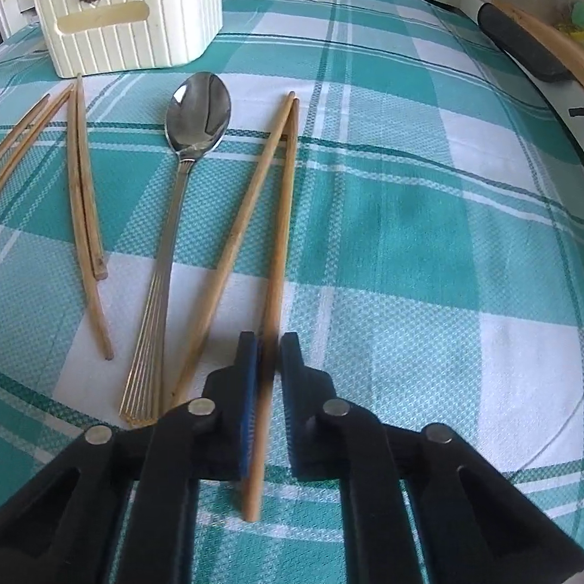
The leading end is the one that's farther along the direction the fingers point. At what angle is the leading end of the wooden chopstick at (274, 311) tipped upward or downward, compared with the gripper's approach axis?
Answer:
43 degrees up
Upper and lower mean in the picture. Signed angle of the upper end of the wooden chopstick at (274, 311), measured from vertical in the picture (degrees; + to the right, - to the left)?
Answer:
6
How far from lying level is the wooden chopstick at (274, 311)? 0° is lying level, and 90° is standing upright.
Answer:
0 degrees
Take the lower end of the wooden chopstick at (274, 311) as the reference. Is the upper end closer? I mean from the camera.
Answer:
no
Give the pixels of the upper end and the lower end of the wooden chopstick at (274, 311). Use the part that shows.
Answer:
(295, 99) and (249, 521)
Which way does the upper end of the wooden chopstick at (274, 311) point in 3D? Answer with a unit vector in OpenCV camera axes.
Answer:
[0.07, -0.90, 0.43]
